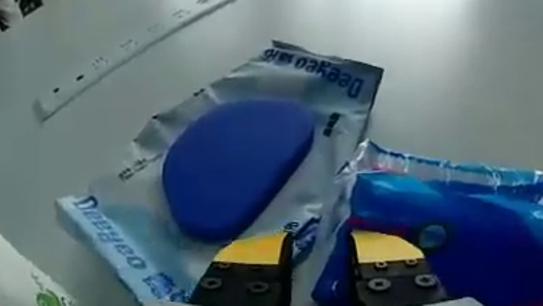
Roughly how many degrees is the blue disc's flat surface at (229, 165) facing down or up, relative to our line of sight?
37° up.
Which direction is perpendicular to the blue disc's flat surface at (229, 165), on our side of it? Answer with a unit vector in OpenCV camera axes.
x=-0.06, y=-0.62, z=-0.78
